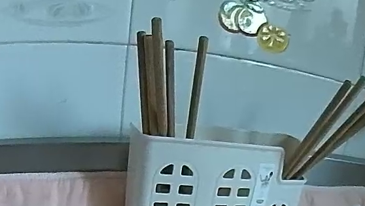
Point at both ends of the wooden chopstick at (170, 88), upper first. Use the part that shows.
(169, 40) and (171, 136)
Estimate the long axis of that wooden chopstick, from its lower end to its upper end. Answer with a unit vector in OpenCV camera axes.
[0.02, -0.84, -0.54]
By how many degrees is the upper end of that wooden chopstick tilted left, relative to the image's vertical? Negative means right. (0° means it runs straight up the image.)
1
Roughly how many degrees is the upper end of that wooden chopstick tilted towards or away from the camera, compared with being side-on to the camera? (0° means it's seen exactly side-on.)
towards the camera by 31°
